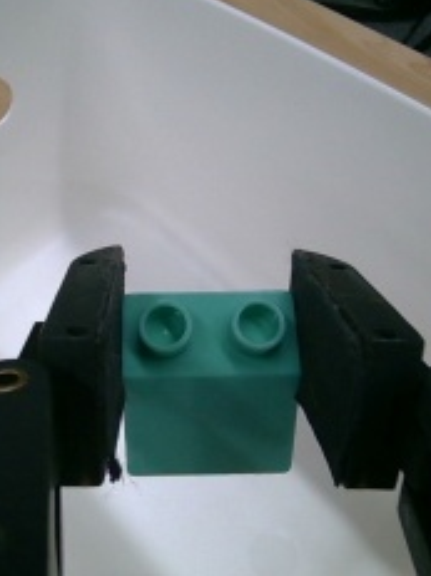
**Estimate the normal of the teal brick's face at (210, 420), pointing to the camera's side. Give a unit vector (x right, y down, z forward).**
(0.05, 0.49, -0.87)

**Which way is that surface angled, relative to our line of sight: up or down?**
Down.

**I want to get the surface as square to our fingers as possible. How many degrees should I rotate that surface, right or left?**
Turn it 2° right.

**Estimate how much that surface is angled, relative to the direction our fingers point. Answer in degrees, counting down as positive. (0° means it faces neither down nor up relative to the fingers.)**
10

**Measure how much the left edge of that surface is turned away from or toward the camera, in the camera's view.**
3° toward the camera.

